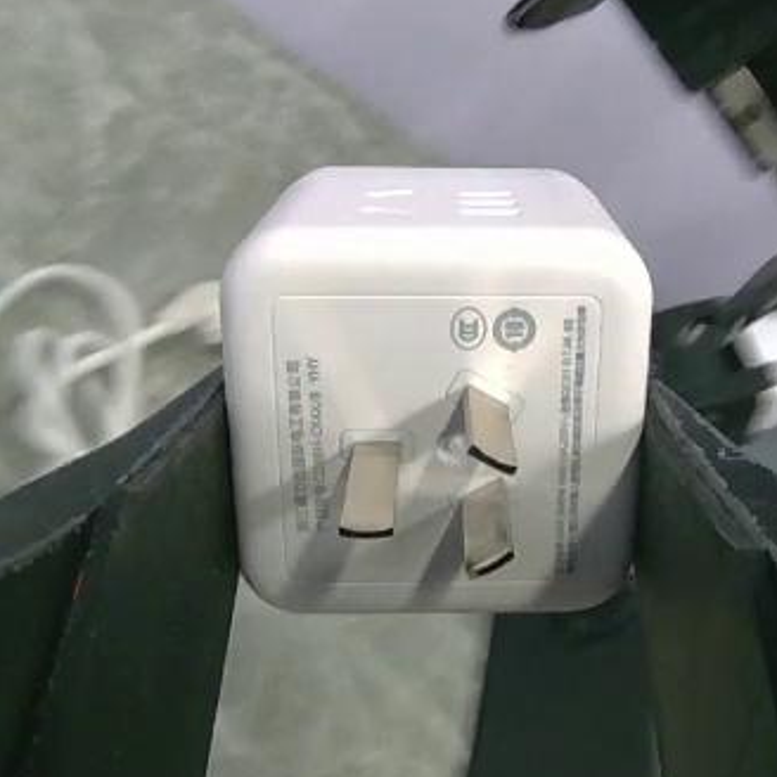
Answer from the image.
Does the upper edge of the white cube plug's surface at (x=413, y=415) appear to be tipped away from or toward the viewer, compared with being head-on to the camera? Toward the viewer.
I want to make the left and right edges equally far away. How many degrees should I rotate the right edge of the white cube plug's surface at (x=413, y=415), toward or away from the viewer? Turn it away from the viewer by 1 degree.
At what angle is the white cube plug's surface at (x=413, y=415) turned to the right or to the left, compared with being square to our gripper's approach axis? To the right by 4 degrees.
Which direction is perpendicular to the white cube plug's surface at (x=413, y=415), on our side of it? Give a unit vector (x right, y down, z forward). [-0.04, 0.37, -0.93]
